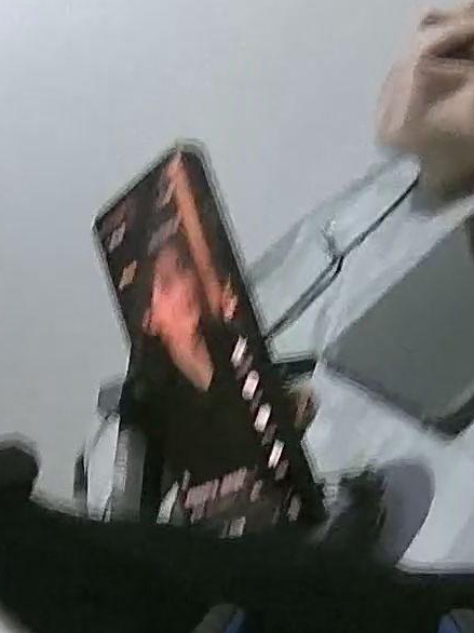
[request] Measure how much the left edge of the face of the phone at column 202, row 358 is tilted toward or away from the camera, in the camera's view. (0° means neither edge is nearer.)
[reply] away by 49 deg
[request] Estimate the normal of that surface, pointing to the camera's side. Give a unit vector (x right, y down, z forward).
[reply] [-0.72, 0.07, -0.69]
